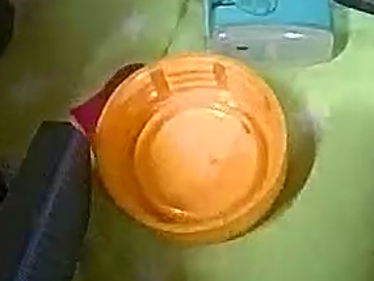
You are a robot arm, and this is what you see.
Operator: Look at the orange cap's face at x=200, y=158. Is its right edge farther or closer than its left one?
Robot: Closer
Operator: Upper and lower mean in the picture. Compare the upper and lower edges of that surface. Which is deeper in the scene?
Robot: Upper
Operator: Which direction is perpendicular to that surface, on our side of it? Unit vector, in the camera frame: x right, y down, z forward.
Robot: x=-0.29, y=-0.21, z=-0.93
